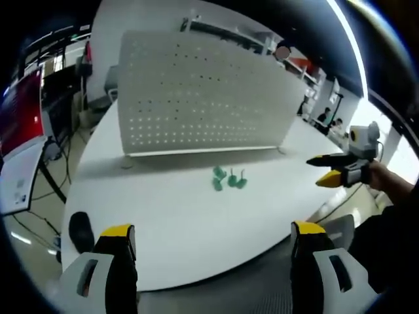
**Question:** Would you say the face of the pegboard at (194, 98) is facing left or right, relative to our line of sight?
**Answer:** Right

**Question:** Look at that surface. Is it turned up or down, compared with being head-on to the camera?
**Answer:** Down

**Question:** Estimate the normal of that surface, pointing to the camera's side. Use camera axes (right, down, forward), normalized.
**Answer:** x=0.36, y=0.64, z=-0.68

